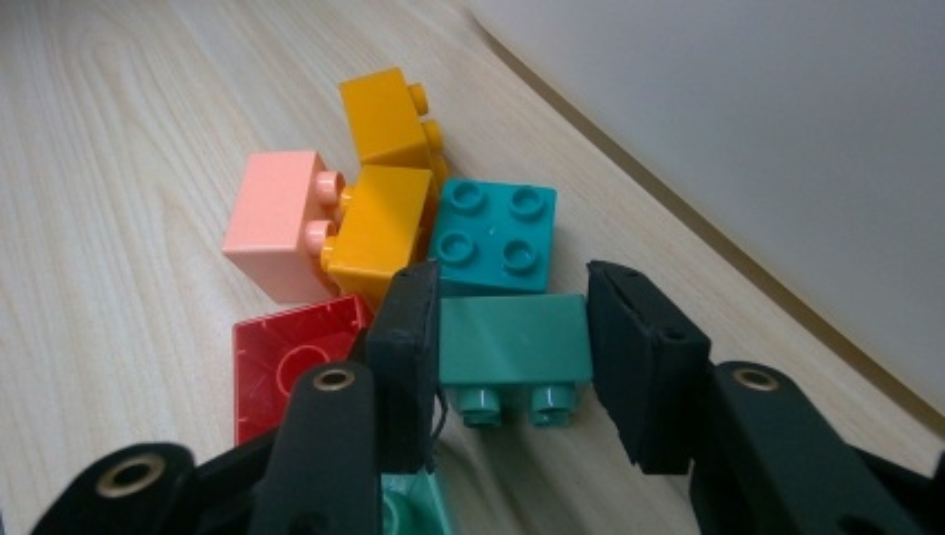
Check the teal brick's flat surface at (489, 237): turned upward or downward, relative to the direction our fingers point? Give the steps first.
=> Normal (right, down, forward): [-0.09, -0.46, -0.89]
Fingers: [-0.01, -0.31, 0.95]
Result: Upward.
